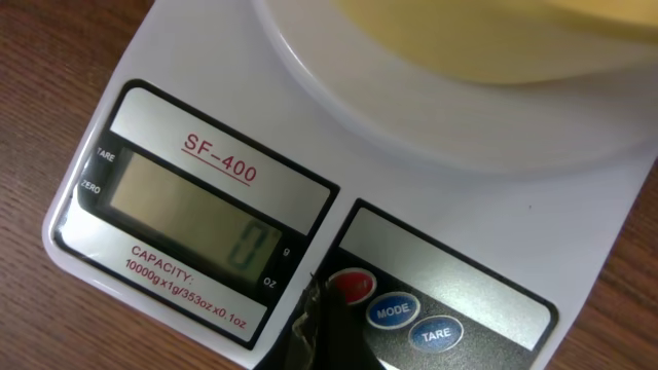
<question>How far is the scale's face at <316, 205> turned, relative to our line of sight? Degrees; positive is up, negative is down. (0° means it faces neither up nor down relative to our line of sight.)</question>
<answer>-7</answer>
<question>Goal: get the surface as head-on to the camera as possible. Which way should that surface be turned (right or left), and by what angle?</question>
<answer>turn it right by 3°</answer>
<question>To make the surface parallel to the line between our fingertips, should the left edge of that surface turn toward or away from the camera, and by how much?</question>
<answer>turn it toward the camera by 1°</answer>
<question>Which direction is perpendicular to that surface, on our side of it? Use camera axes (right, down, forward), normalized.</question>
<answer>x=-0.02, y=0.06, z=-1.00</answer>
